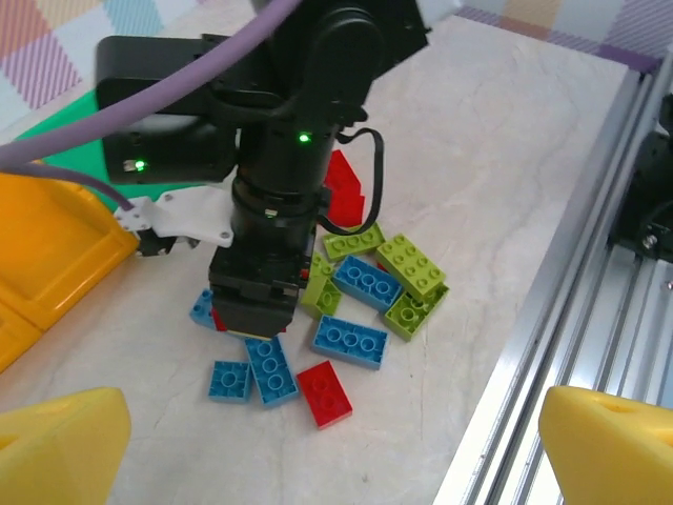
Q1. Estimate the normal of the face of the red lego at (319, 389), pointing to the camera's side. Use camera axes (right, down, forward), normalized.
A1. x=0.00, y=-0.54, z=-0.84

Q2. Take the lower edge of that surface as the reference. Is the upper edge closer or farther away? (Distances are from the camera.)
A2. farther away

